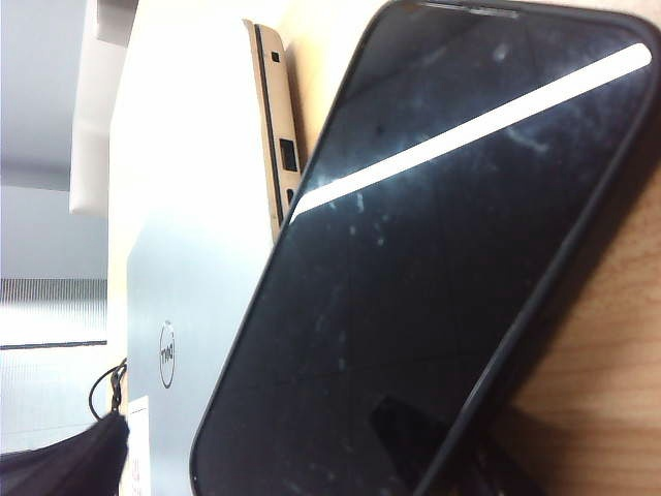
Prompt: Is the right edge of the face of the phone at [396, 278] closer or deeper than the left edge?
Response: closer

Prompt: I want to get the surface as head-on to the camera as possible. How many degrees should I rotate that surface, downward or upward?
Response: turn it down by 7 degrees

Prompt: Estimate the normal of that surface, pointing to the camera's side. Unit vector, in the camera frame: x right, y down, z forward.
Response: (-0.80, -0.13, -0.59)

